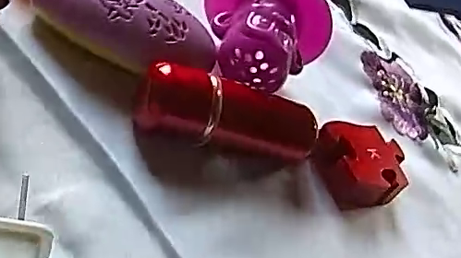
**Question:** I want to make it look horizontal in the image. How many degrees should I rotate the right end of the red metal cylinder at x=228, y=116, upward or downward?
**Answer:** Turn it 18° upward

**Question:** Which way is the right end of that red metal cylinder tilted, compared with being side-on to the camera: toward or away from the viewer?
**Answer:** Away from the viewer

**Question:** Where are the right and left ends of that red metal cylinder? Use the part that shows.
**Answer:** x=317, y=147 and x=137, y=89

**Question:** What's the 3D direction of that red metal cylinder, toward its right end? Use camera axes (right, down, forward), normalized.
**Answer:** [0.84, 0.25, 0.48]

